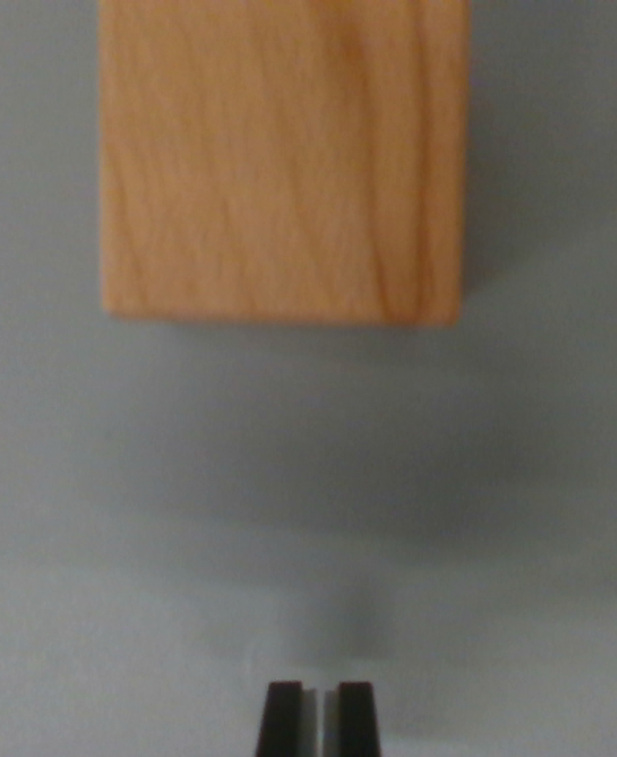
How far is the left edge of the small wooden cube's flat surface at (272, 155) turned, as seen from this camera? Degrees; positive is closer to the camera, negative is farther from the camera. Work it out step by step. Normal (right, down, forward): (-0.02, 0.08, -1.00)
Result: -3
